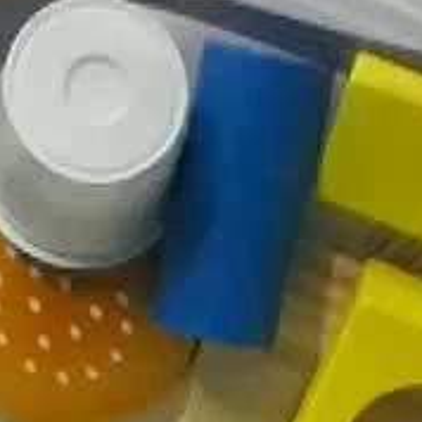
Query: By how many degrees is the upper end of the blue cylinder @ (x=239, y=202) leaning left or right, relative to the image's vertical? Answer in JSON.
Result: {"direction": "right", "degrees": 12}
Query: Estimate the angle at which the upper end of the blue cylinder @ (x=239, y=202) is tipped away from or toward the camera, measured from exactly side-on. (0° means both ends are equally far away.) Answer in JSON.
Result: {"direction": "toward", "degrees": 3}
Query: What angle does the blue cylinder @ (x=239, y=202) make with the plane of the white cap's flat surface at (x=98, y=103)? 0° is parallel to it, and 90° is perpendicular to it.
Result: 20 degrees
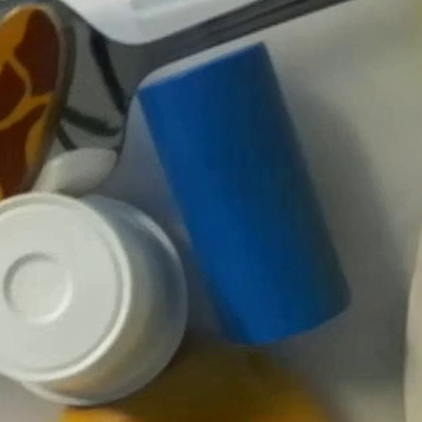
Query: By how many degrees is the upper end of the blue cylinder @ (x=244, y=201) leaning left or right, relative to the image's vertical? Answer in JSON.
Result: {"direction": "left", "degrees": 20}
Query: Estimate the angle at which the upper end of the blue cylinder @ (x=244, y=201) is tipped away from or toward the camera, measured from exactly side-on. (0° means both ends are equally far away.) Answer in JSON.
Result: {"direction": "toward", "degrees": 1}
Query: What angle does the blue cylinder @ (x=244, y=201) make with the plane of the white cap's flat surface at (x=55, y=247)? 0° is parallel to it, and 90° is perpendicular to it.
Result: 6 degrees
